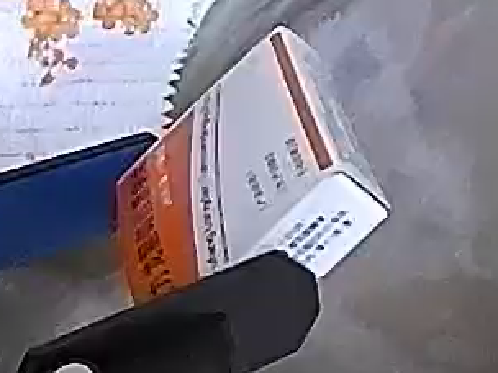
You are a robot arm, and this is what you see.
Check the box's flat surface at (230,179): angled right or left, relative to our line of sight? left
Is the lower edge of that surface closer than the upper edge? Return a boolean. true
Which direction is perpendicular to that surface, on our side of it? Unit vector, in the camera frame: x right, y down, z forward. (-0.64, -0.52, -0.57)
